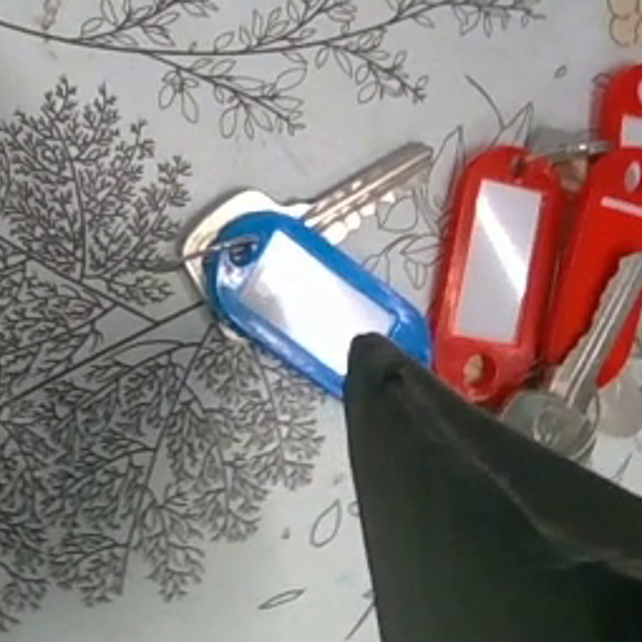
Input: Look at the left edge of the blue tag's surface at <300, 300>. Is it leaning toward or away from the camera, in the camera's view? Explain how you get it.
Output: Normal (right, down, forward): [0.47, 0.02, -0.88]
Result: Toward
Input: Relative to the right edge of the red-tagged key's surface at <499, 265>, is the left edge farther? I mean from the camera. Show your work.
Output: Normal (right, down, forward): [0.36, 0.07, -0.93]
Result: No
